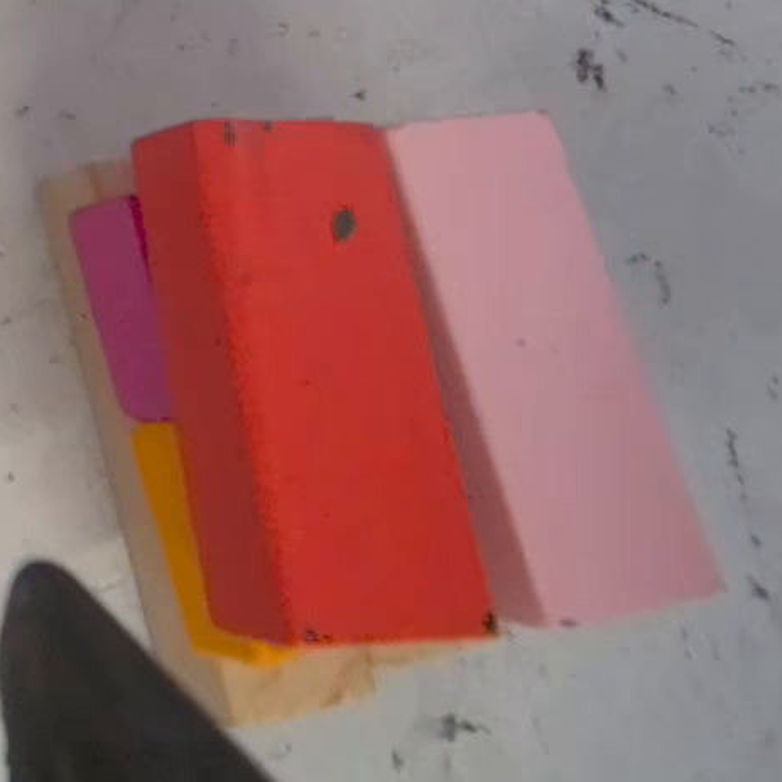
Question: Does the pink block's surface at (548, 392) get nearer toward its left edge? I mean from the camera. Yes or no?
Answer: Yes

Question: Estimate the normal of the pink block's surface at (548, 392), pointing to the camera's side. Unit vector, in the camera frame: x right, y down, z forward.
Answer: [0.71, -0.10, -0.70]

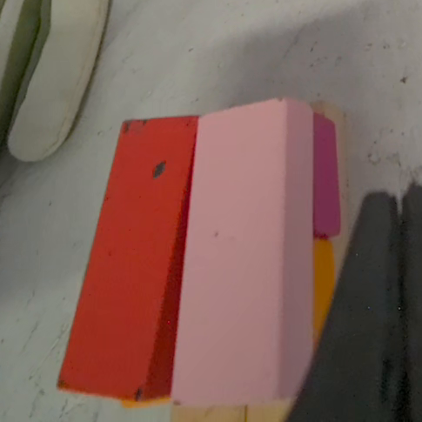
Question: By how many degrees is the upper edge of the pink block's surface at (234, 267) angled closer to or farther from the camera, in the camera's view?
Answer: Farther by 3 deg

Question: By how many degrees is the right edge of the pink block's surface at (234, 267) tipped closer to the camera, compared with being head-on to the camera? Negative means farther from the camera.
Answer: 35

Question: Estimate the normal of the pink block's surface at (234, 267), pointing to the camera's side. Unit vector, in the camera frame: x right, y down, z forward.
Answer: [-0.61, -0.12, -0.79]

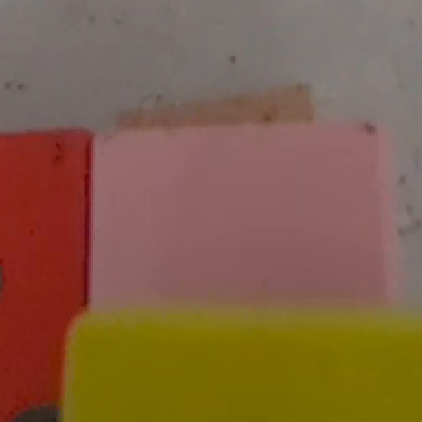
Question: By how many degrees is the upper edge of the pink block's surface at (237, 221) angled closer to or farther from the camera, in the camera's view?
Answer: Farther by 3 deg

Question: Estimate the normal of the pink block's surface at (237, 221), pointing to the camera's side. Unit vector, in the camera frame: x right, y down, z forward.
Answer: [-0.08, -0.06, -0.99]

